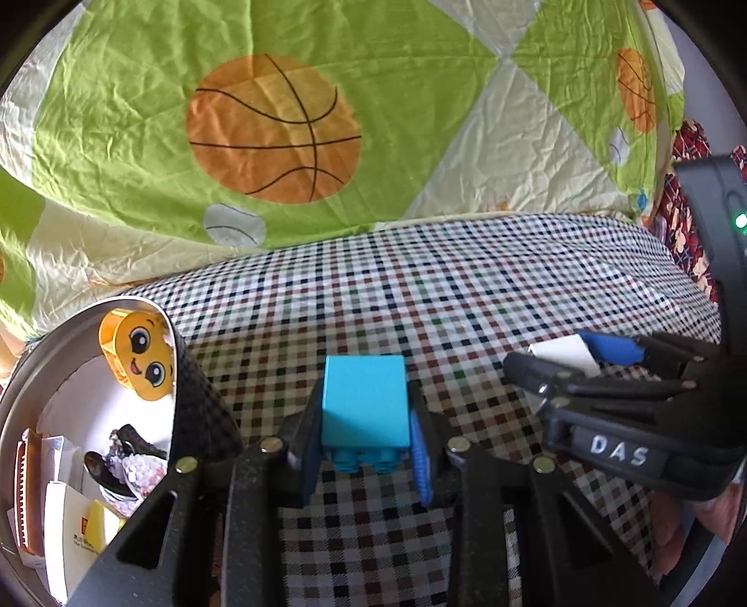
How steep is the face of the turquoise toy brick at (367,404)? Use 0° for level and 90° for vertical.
9°
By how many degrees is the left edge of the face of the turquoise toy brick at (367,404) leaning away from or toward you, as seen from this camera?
toward by 1°
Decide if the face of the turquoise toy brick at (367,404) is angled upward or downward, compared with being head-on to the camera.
up
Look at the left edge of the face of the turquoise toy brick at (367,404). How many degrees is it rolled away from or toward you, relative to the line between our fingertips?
0°
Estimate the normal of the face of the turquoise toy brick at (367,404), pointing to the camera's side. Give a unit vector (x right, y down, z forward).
(0.03, -0.66, -0.75)
